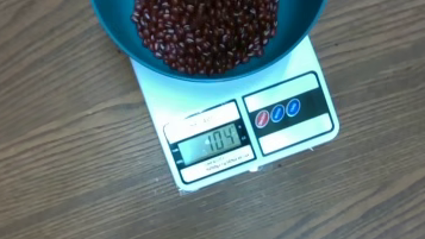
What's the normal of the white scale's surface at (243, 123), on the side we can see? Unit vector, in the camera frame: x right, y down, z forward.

[0.05, -0.04, -1.00]

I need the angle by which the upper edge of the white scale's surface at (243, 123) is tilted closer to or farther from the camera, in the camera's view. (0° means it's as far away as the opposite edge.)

farther from the camera by 2°

